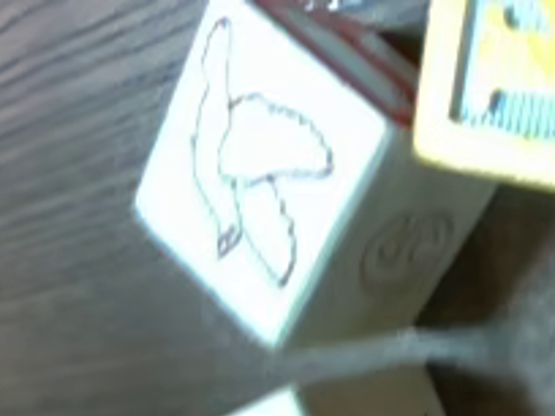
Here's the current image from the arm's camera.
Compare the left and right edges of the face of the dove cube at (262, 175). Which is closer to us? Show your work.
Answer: Normal (right, down, forward): (-0.66, -0.01, -0.75)
Result: The right edge.
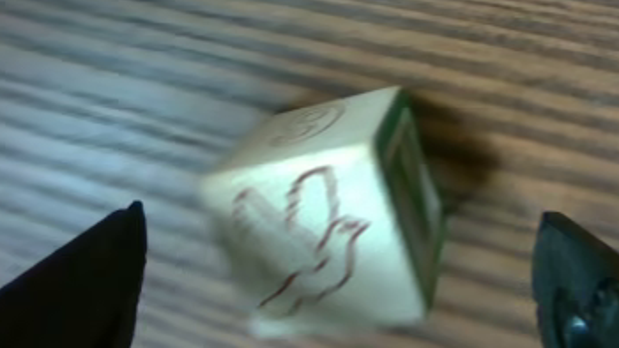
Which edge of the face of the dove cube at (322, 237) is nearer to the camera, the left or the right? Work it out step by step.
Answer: Normal (right, down, forward): (-0.30, 0.41, -0.86)
Result: The right edge.
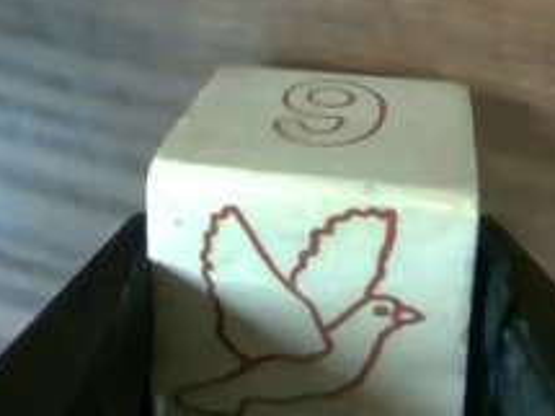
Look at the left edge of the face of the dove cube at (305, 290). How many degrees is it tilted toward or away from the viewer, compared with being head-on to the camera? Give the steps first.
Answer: Normal (right, down, forward): (-0.15, 0.44, -0.89)
Result: Away from the viewer by 8 degrees.
